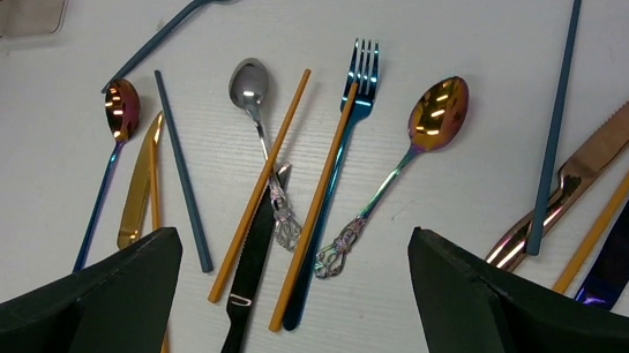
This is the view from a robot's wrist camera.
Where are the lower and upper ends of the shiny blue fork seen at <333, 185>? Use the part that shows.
<286, 329> and <379, 41>
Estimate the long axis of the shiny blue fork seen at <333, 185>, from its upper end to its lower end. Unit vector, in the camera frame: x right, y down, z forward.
[-0.31, 0.94, -0.12]
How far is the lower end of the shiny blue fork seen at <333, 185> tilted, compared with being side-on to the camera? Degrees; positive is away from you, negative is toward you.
-7
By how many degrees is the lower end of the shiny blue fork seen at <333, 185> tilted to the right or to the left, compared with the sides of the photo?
left by 18°
